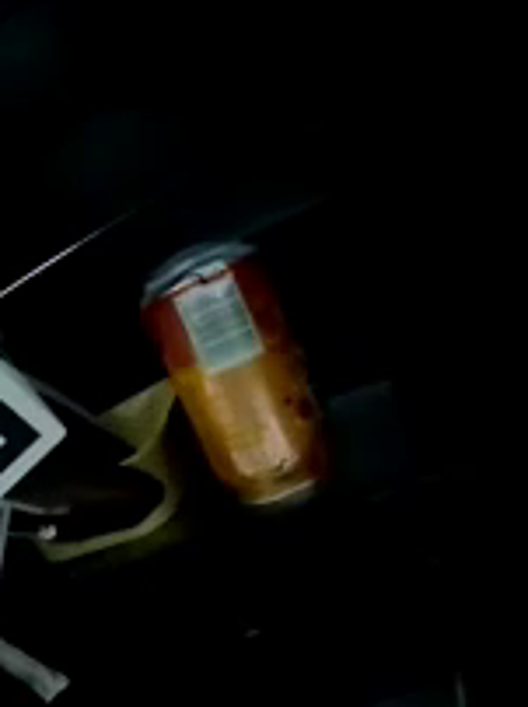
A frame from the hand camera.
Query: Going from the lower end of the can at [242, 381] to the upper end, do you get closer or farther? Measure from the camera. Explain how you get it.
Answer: Ends: upper [186, 253]; lower [290, 505]
Axis, lower to upper (right, down, forward): [-0.37, -0.92, -0.13]
Result: Closer
